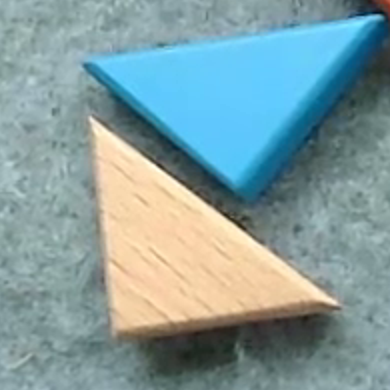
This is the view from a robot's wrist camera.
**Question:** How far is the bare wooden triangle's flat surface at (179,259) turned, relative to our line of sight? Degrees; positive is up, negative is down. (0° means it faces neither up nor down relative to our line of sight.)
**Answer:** 9

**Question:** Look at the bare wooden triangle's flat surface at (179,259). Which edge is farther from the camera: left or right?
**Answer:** the left edge

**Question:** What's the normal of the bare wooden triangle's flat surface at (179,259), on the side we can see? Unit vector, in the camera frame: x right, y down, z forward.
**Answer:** [-0.27, -0.22, -0.94]

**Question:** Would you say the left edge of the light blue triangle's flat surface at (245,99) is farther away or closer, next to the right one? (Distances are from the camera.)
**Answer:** farther away

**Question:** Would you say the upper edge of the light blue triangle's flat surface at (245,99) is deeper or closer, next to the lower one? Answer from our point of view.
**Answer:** deeper

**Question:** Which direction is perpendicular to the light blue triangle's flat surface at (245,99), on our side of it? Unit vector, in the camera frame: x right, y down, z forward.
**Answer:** [-0.30, -0.23, -0.93]

